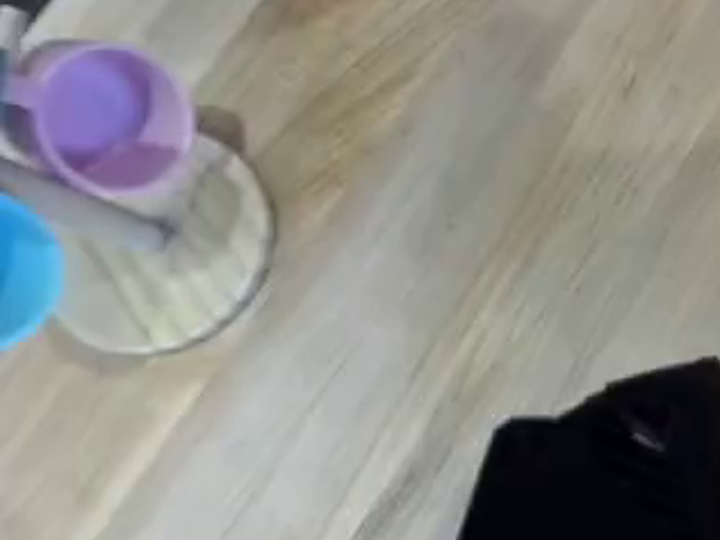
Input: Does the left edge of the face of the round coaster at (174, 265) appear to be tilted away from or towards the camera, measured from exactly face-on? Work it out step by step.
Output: Normal (right, down, forward): (-0.40, -0.23, -0.89)
Result: away from the camera
